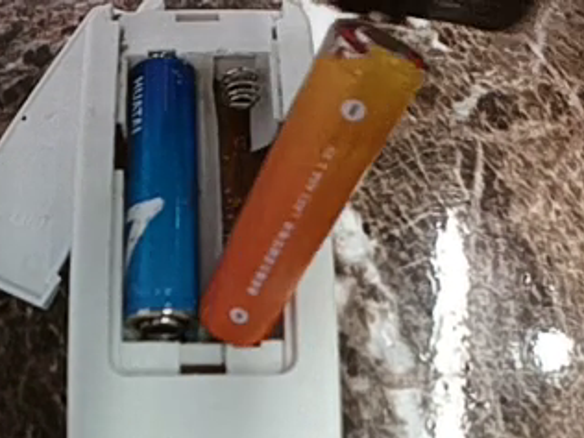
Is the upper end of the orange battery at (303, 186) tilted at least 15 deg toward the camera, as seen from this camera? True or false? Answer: True
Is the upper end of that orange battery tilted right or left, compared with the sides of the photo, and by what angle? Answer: 27 deg right
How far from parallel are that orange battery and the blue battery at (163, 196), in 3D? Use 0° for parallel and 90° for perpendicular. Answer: 61 deg
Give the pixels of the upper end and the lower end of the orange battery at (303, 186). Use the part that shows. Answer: (383, 31) and (224, 342)
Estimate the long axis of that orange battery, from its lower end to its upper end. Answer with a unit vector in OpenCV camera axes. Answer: (0.40, -0.78, -0.48)
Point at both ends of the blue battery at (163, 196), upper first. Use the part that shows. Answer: (162, 54) and (164, 339)
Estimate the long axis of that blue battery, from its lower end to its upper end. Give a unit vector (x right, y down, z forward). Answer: (-0.06, -0.90, 0.42)
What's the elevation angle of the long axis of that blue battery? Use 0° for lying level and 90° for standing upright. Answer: 1 deg
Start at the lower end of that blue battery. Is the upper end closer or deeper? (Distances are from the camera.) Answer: Deeper
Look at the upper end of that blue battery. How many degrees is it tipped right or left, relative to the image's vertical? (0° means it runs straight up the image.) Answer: 0 deg
